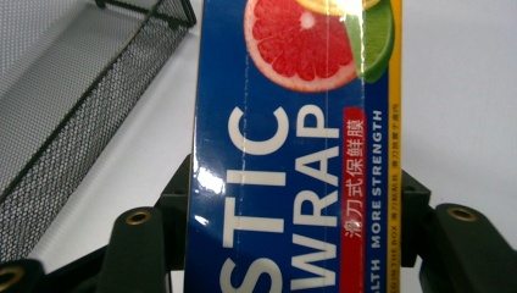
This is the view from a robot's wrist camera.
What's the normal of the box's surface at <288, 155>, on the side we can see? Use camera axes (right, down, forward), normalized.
(-0.07, -0.08, -0.99)
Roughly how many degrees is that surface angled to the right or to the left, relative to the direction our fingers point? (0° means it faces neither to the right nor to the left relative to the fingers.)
To the left by 5 degrees
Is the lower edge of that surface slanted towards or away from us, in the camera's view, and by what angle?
Towards us by 3 degrees
